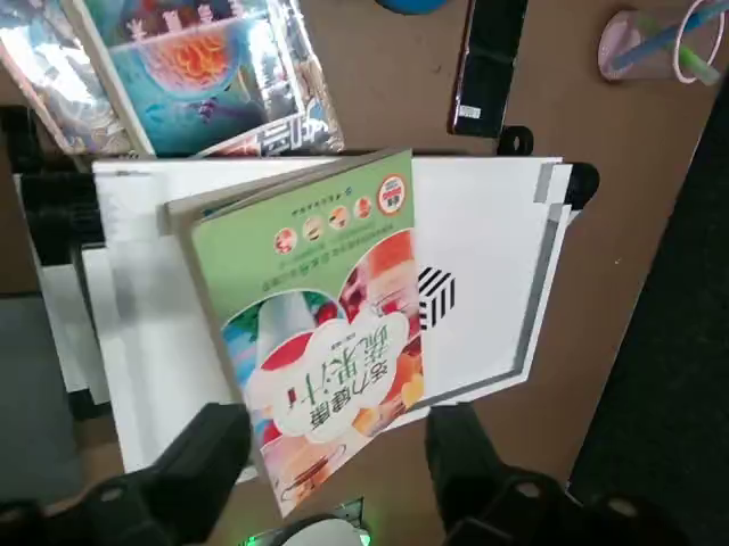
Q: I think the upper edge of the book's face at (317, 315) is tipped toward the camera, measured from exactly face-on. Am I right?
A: yep
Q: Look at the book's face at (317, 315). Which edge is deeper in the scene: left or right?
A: right
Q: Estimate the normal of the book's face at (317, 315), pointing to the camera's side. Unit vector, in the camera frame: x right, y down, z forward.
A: (0.68, 0.28, -0.68)
